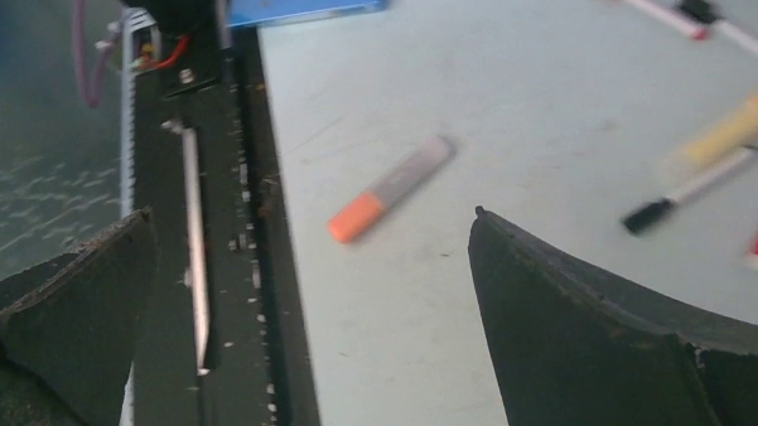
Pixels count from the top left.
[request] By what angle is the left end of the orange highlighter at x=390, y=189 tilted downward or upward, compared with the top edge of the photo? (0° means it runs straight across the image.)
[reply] Down by 40°
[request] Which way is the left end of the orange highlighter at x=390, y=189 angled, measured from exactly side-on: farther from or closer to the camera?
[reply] Closer
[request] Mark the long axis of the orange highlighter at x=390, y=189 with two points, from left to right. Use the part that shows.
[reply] x=333, y=237 and x=448, y=141
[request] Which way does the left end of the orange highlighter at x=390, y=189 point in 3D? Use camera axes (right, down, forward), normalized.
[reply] x=-0.75, y=0.63, z=-0.22
